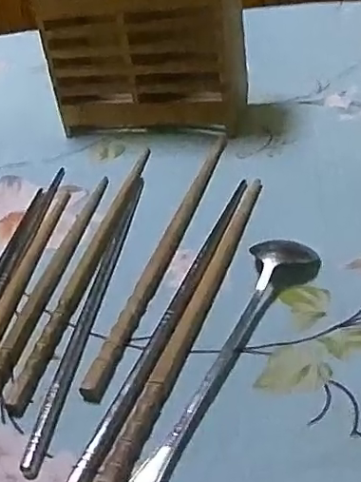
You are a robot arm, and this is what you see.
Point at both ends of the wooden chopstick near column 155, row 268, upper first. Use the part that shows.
column 225, row 135 and column 86, row 399
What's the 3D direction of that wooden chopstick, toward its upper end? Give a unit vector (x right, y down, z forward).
[0.30, -0.60, 0.74]
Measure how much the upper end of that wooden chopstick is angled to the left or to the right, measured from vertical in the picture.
28 degrees to the right
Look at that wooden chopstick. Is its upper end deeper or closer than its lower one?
Deeper
